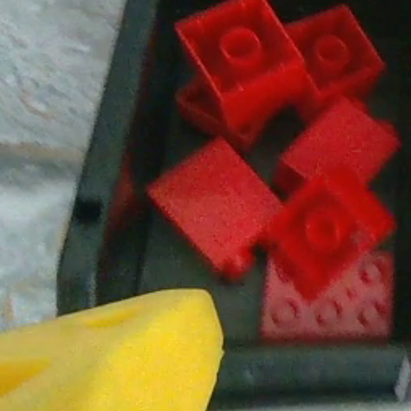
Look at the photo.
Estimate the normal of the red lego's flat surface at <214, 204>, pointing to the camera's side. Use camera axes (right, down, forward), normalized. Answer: x=-0.01, y=-0.24, z=-0.97
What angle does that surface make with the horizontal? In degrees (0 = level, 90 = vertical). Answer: 1°
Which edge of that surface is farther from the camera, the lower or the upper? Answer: The upper edge
